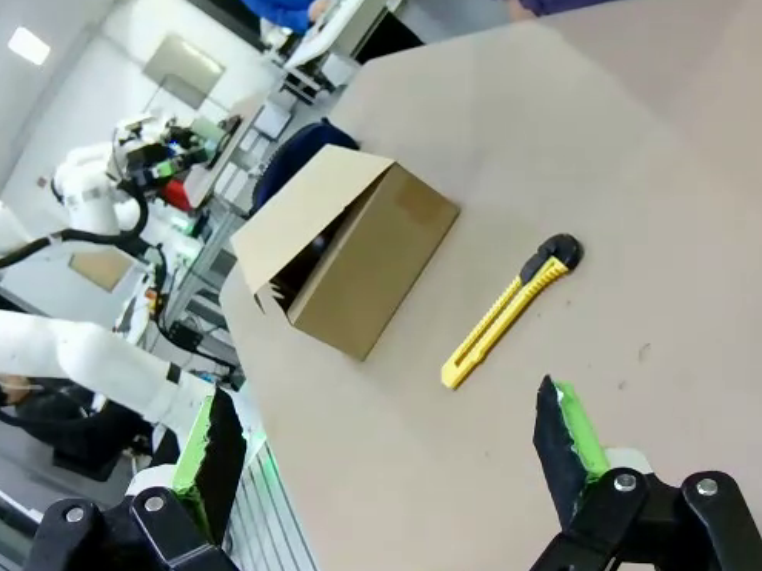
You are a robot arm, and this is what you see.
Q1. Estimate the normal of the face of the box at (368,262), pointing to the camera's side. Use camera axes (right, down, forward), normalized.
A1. (0.37, 0.28, -0.89)

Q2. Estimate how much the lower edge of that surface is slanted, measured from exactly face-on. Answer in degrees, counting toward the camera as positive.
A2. -15

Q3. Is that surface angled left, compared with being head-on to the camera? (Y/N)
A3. N

